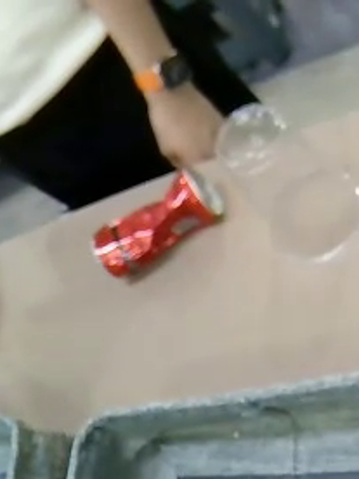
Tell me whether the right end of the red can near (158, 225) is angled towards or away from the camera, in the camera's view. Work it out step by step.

Ends: right (215, 187); left (102, 264)
Axis, left to right (right, down, forward): x=0.80, y=-0.52, z=-0.29
Result: Towards the camera.

